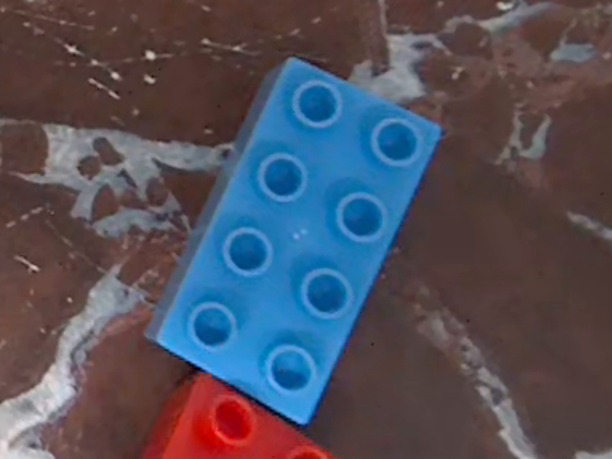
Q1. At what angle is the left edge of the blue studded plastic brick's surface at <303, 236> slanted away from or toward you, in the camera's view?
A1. toward me by 16°

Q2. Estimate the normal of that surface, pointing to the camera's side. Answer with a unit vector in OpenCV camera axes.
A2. (0.28, -0.02, -0.96)

